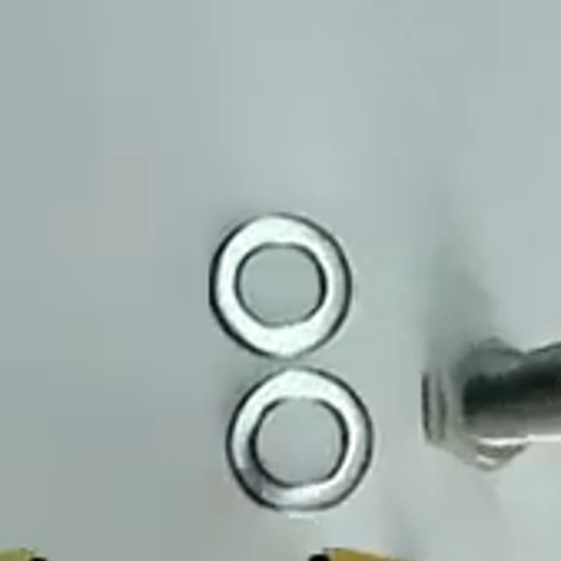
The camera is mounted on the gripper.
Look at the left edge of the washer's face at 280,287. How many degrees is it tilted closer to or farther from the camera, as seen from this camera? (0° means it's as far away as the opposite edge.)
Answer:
closer by 7 degrees
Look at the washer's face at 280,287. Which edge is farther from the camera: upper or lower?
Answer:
upper
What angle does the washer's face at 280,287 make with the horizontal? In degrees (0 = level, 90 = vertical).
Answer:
0 degrees
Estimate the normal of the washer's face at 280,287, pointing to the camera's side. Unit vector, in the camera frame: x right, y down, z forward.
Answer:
x=0.12, y=-0.24, z=-0.96
